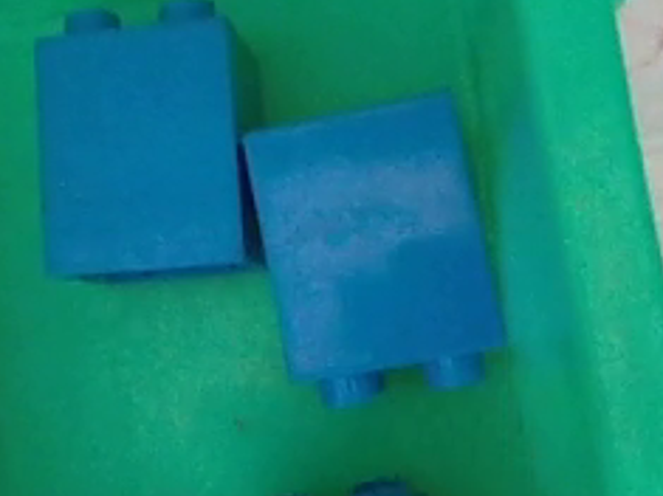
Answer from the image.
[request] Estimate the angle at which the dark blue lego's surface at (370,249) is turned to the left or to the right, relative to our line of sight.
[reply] 2 deg left
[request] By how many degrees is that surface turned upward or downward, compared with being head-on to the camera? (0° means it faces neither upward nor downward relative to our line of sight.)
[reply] 3 deg up
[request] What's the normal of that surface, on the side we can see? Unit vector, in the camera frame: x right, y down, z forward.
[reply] (-0.07, -0.06, -1.00)
